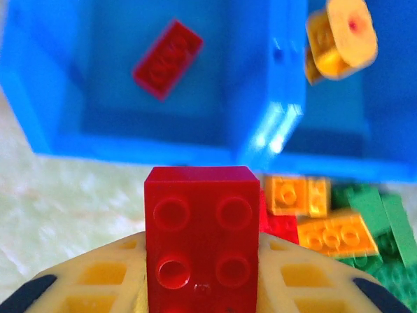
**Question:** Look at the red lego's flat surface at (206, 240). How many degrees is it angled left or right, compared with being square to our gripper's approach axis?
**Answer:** Right by 3°.

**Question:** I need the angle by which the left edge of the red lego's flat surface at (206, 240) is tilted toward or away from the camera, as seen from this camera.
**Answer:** Toward the camera by 4°.

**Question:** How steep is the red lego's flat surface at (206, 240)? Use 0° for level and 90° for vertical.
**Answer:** 12°.

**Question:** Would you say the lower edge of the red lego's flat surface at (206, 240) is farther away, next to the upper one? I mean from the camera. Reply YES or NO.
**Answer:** YES

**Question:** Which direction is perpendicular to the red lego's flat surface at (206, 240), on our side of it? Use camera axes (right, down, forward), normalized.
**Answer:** (0.07, 0.12, -0.99)

